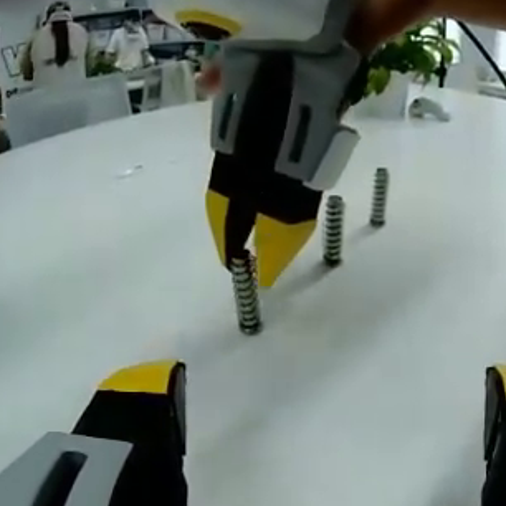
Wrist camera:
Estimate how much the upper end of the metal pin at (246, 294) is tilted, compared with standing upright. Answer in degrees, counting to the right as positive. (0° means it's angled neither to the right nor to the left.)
1
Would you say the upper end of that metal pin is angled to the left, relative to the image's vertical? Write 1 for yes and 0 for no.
1
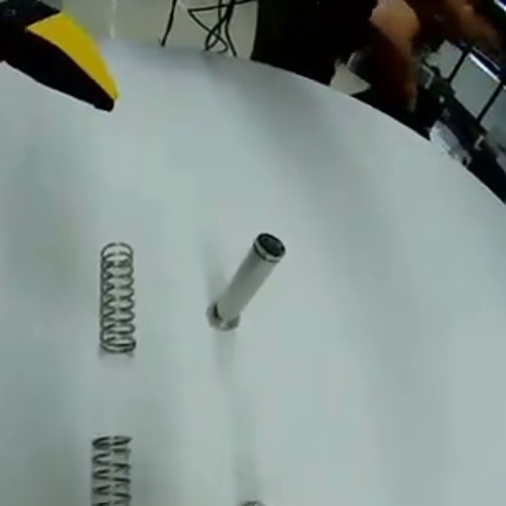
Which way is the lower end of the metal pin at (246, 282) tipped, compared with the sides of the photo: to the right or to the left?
left
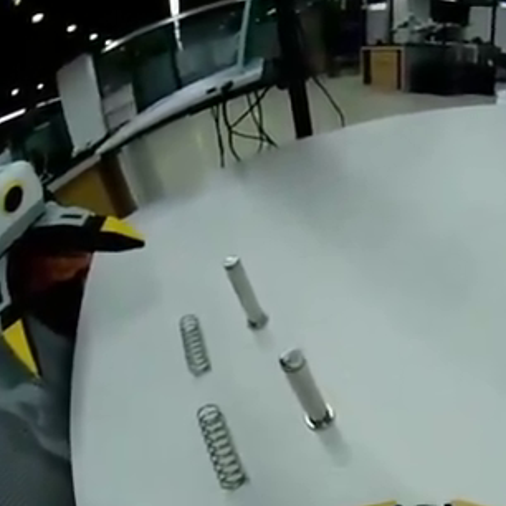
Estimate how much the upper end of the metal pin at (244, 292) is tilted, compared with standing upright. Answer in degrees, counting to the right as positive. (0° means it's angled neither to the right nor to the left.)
-1
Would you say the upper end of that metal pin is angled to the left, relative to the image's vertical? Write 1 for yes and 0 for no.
1
